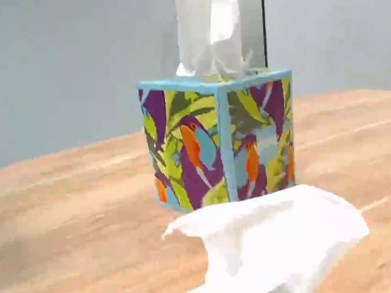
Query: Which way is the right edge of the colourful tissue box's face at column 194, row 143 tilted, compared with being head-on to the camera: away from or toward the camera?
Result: Toward
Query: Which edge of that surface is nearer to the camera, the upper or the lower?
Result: Upper
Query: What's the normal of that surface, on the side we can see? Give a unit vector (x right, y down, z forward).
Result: (-0.69, 0.27, -0.68)
